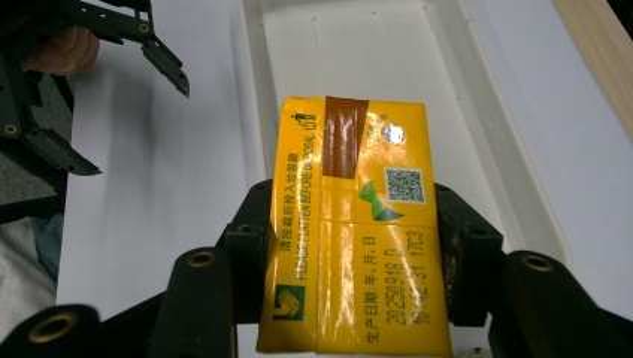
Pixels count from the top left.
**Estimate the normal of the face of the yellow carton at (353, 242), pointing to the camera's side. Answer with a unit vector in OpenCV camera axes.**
(0.00, -0.35, -0.94)

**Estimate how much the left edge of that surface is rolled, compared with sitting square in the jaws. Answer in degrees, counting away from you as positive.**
1

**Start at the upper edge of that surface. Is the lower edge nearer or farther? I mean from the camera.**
Nearer

